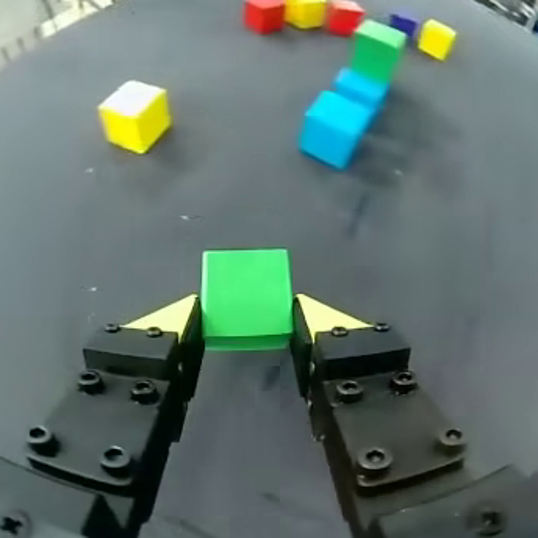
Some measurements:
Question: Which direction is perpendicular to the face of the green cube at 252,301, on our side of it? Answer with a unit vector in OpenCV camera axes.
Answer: (0.08, -0.39, -0.92)

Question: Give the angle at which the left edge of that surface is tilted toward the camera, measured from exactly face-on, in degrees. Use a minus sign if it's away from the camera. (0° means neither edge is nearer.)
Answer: 2

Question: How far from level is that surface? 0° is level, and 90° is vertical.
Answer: 1°

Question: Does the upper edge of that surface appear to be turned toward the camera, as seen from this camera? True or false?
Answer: false

